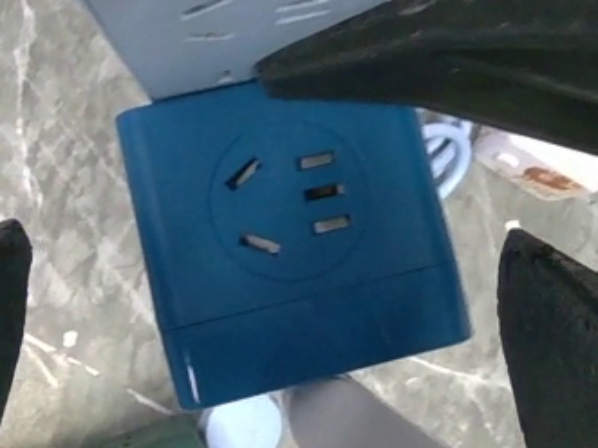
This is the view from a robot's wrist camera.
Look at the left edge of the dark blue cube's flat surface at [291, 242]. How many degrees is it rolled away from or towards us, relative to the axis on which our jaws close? towards us by 4°
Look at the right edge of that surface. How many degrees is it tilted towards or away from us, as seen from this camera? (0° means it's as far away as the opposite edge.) away from us by 3°
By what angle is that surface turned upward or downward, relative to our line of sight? upward by 1°
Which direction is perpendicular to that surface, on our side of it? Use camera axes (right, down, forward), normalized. (0.07, -0.05, -1.00)
